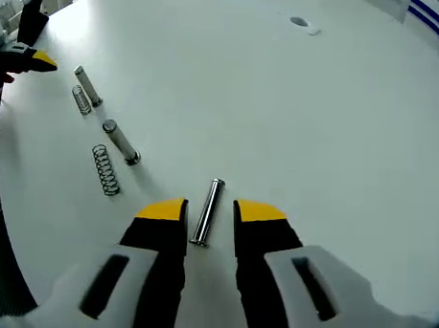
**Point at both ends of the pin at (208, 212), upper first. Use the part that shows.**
(218, 179) and (197, 245)

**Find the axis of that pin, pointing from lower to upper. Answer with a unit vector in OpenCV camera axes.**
(0.26, -0.88, 0.40)

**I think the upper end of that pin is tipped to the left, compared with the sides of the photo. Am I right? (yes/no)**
no

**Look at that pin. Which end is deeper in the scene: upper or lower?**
the upper end

